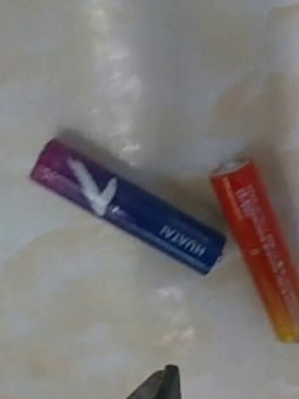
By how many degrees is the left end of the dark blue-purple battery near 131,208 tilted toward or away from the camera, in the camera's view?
3° toward

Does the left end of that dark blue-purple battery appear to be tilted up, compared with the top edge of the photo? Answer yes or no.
yes

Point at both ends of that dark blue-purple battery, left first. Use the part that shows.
38,157 and 219,257

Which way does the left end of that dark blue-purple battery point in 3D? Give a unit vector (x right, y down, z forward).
(-0.87, -0.49, -0.06)

